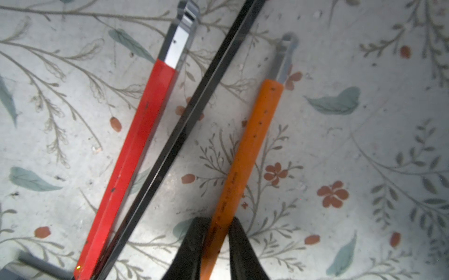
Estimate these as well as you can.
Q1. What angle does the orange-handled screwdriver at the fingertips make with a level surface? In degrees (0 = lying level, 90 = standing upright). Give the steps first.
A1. Ends: lower column 199, row 278; upper column 294, row 33
Axis, upper to lower (right, down, forward): (-0.36, 0.93, 0.10)
Up: (0.02, 0.19, -0.98)
Result: 4°.

